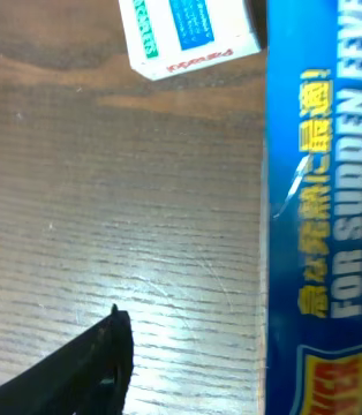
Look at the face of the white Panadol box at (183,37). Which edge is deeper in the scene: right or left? left
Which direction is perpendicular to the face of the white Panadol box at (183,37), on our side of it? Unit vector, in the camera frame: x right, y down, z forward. [-0.27, 0.22, -0.94]
